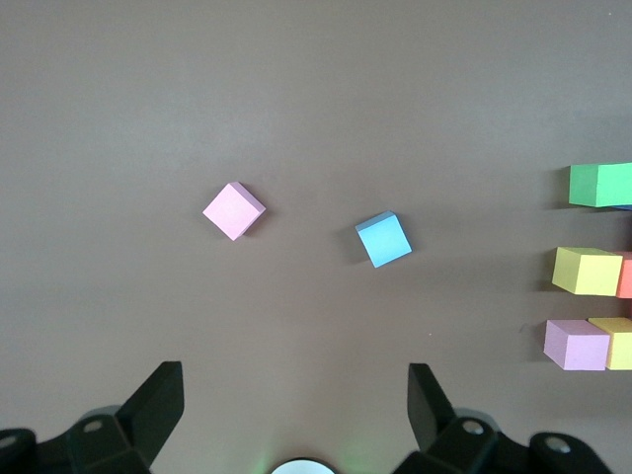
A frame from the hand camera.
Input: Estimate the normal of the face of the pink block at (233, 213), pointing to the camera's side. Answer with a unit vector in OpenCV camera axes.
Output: (-0.02, 0.17, -0.98)
